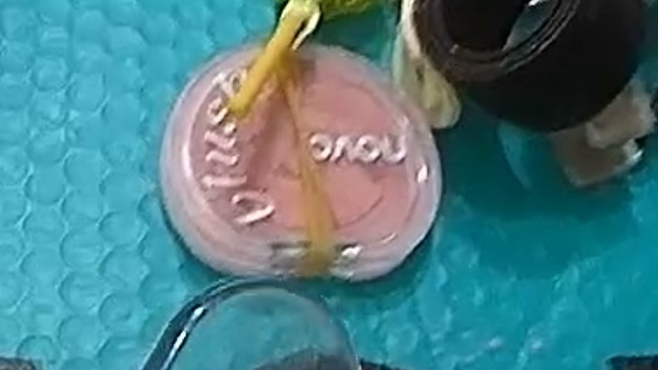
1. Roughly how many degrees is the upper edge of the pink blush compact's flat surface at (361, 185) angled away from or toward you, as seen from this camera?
26 degrees away
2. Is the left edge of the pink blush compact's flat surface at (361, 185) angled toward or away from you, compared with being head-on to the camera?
toward
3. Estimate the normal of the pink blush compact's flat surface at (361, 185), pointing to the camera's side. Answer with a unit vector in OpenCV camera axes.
(0.30, -0.41, -0.86)
